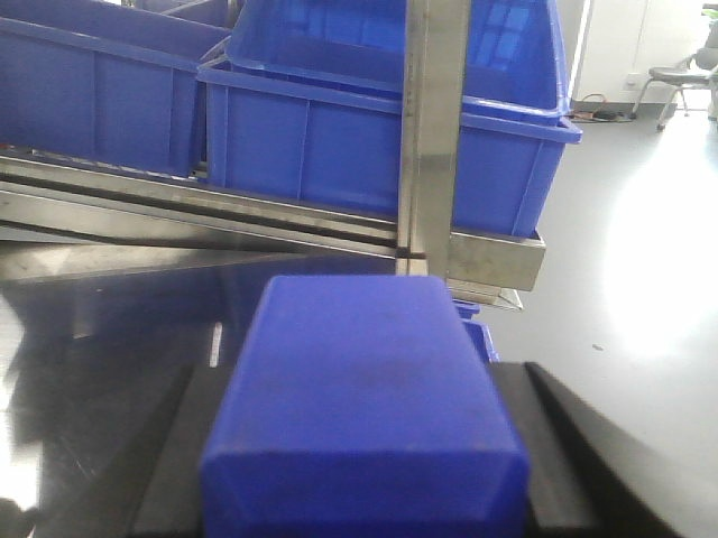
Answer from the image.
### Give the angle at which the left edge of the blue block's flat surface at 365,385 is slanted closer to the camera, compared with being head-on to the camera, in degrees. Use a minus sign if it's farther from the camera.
-1

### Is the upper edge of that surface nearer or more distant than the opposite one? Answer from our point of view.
more distant

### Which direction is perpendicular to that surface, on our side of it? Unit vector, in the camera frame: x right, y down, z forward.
x=-0.02, y=-0.91, z=-0.41

